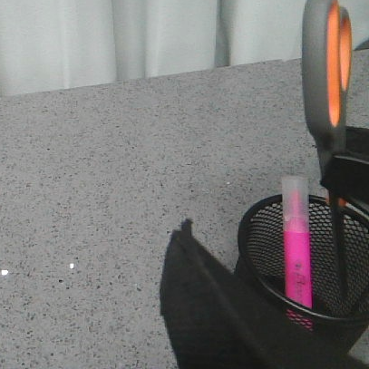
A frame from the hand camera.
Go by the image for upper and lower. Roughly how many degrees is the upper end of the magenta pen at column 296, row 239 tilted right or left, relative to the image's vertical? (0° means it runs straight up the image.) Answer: left by 1 degree
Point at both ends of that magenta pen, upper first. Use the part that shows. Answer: column 295, row 176 and column 298, row 306
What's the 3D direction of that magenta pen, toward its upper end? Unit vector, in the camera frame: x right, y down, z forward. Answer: x=0.02, y=-1.00, z=-0.01
